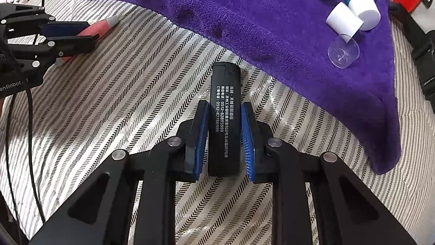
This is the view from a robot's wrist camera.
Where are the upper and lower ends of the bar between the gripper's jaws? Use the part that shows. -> 224,61 and 223,177
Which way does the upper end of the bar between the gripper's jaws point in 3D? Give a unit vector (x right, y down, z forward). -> [0.02, -0.99, 0.12]
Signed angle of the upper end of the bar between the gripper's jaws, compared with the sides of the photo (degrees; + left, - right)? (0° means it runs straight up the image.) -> 0
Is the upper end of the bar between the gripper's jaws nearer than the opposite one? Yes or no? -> No
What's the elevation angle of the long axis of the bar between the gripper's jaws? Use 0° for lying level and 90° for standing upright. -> 2°
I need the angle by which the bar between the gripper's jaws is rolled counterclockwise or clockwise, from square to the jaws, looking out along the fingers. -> 0°
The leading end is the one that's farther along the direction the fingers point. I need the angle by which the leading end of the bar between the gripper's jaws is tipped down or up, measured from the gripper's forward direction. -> 49° up
